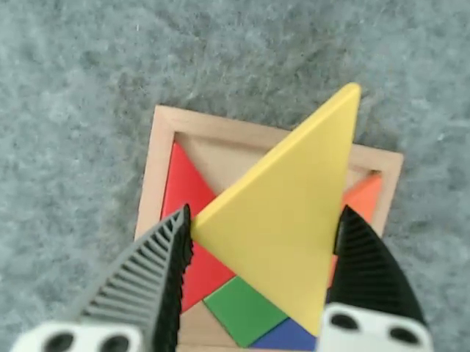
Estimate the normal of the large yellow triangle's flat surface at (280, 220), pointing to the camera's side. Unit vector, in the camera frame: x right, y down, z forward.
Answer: (-0.01, 0.43, -0.90)
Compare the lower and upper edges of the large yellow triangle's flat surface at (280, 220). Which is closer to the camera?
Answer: upper
